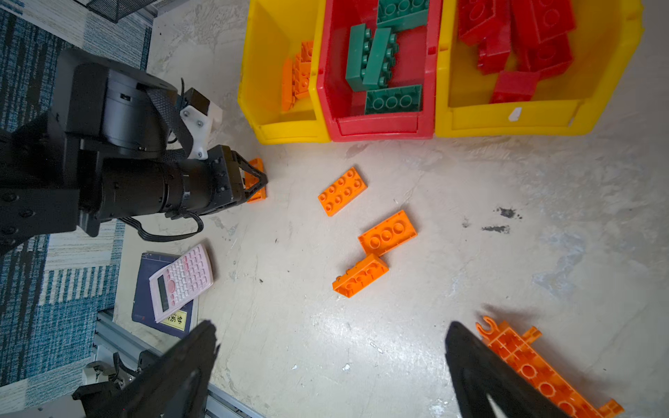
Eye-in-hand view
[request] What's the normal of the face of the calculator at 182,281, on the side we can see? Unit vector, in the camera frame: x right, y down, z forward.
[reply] (-0.39, -0.12, -0.91)
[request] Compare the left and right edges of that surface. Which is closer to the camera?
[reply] right
